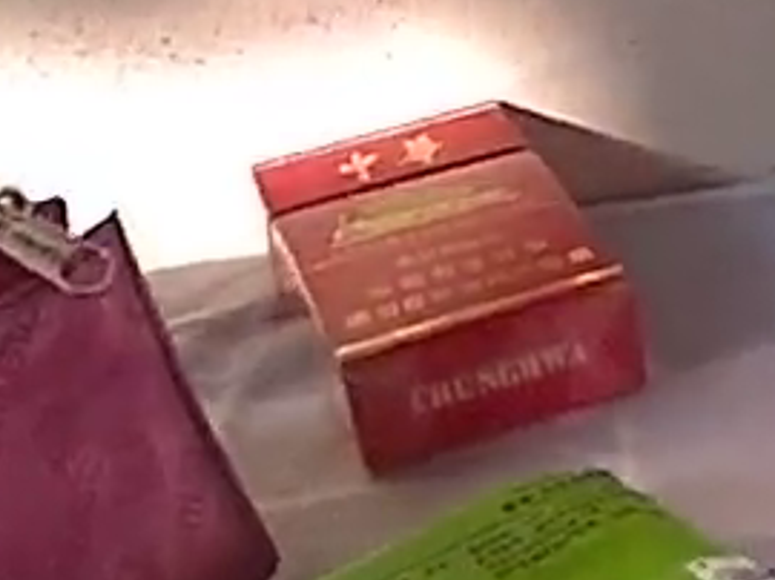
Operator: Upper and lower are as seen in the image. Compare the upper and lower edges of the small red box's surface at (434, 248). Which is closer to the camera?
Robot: The lower edge.
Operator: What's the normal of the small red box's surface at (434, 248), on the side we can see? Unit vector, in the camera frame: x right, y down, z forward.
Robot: x=-0.19, y=-0.86, z=-0.47
